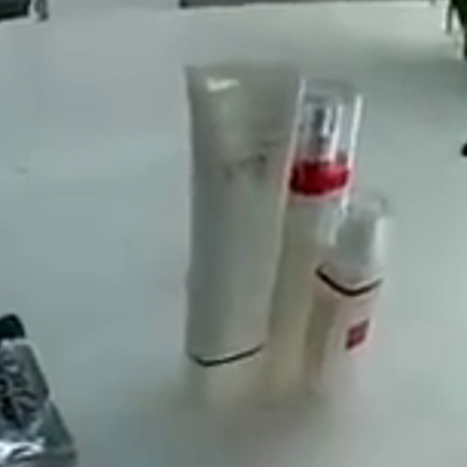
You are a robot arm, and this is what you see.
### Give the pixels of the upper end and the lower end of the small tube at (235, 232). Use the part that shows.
(245, 64) and (219, 399)

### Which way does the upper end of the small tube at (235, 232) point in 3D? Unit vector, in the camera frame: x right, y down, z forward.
(0.06, -0.87, -0.50)

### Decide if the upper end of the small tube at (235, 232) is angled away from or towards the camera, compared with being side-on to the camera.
Towards

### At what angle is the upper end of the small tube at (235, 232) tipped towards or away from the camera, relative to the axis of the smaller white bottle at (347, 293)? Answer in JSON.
{"direction": "towards", "degrees": 5}

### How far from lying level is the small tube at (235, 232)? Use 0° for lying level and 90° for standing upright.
88 degrees

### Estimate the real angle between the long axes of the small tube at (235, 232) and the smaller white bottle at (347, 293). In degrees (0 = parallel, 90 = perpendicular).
7 degrees

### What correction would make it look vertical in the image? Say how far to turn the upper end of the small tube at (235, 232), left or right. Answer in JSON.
{"turn": "left", "degrees": 4}

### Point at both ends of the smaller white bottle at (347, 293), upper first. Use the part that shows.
(371, 192) and (318, 393)

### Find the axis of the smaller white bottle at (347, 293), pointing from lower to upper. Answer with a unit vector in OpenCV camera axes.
(0.14, -0.90, -0.41)

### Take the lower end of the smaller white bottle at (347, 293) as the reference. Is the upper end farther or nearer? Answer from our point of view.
Nearer

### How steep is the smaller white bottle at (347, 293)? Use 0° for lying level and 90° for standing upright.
83 degrees

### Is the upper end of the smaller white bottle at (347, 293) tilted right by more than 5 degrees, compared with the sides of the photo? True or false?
True

